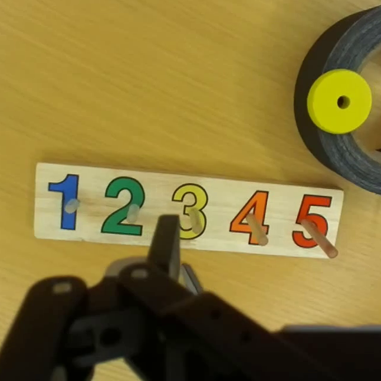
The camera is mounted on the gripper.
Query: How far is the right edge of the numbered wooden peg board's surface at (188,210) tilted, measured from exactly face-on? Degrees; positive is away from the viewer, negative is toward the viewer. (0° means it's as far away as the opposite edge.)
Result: 0
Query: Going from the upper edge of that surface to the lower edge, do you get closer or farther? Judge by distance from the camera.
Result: Farther.
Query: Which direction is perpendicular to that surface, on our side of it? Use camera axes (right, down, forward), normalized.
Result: [0.01, 0.26, -0.97]
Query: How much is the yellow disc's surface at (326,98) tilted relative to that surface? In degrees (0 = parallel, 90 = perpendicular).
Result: 2°.
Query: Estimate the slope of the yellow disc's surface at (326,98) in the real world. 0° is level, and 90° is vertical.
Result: 1°.
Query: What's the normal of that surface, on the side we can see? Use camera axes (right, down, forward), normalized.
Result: [0.03, 0.24, -0.97]
